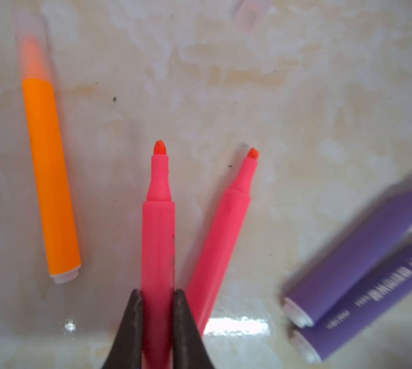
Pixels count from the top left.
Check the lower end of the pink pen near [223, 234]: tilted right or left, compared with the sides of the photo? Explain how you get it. Ends: lower [189, 327]; upper [255, 148]
Result: left
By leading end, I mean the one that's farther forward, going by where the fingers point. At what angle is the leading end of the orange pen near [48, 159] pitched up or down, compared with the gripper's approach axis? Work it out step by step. Ends: upper [26, 11]; lower [67, 281]
Axis, lower to upper (right, down, forward): [-0.21, -0.98, 0.03]
Fingers: [-0.22, -0.45, 0.87]
Result: up by 58 degrees
